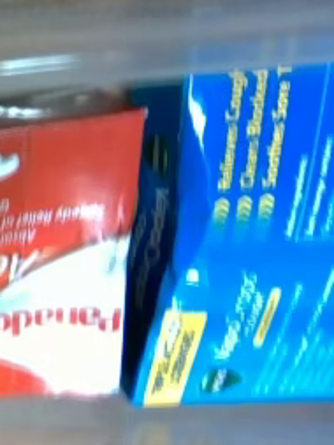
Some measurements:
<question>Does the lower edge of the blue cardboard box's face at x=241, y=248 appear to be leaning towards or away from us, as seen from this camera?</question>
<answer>Away.</answer>
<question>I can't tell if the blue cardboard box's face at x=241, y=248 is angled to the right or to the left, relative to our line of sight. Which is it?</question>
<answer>Right.</answer>
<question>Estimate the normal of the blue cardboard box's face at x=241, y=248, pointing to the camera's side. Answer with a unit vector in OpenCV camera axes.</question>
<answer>(0.40, 0.41, -0.82)</answer>
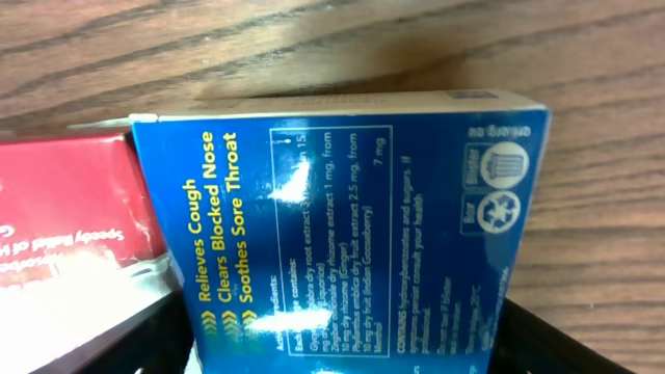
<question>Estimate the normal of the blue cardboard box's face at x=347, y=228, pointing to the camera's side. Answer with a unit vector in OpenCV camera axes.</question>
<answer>(-0.06, 0.34, -0.94)</answer>
